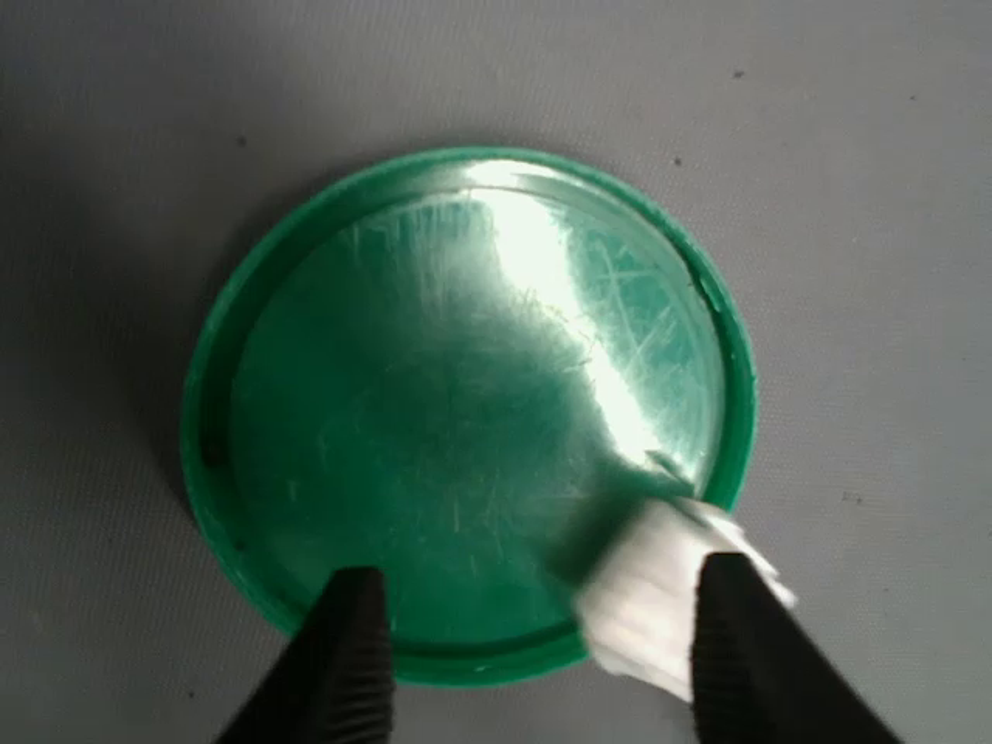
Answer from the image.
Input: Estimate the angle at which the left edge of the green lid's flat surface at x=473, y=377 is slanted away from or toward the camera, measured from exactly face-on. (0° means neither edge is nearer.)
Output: toward the camera by 9°
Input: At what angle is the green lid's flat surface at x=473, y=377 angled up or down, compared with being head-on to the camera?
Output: down by 19°
